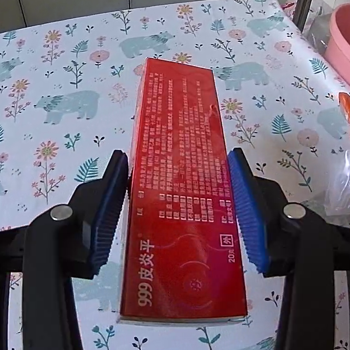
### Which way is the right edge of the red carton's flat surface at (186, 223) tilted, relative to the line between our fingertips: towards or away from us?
Away from us

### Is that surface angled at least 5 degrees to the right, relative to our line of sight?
Yes

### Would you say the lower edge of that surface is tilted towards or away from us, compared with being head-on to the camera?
Towards us

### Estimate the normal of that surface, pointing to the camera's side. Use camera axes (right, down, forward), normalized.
x=0.22, y=-0.54, z=-0.81

